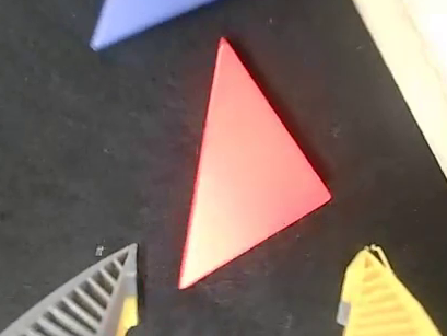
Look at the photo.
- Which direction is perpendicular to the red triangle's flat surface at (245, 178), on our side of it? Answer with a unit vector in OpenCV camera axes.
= [0.04, 0.35, -0.93]
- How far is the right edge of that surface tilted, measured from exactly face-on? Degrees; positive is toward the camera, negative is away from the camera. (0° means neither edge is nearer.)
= -5
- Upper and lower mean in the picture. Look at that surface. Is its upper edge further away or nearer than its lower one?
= nearer
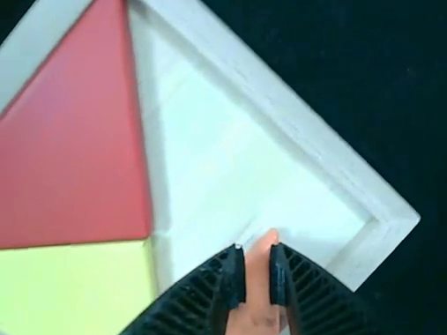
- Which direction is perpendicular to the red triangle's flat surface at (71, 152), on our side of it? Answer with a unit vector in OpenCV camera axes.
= [0.00, 0.12, -0.99]
